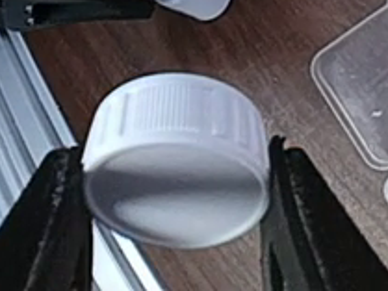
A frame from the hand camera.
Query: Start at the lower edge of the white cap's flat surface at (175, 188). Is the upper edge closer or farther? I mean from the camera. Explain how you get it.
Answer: Normal (right, down, forward): [0.01, 0.72, -0.70]
Result: closer
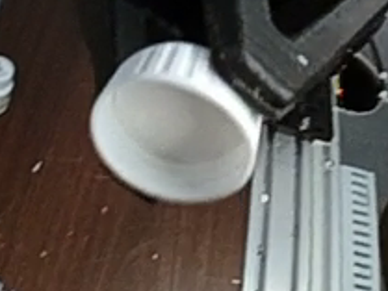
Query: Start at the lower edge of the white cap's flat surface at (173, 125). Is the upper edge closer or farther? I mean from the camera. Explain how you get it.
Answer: Normal (right, down, forward): [-0.20, 0.65, -0.73]
Result: closer
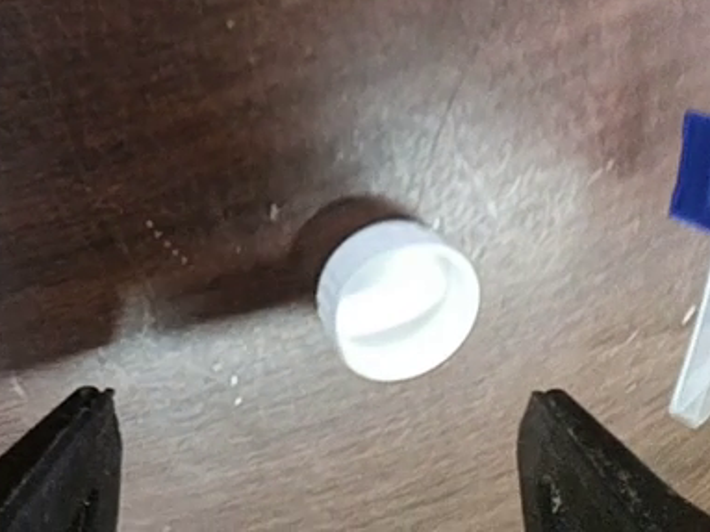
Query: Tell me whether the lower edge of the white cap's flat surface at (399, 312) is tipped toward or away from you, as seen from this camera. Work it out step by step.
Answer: Normal (right, down, forward): [0.39, 0.36, -0.85]
Result: away from me
